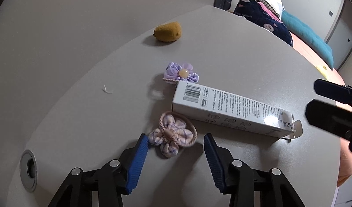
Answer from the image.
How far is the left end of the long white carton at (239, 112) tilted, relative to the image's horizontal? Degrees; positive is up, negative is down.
15

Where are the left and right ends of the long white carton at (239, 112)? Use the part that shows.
(173, 96) and (302, 131)

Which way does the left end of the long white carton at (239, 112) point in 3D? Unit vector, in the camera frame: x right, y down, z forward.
(-0.97, -0.24, 0.10)

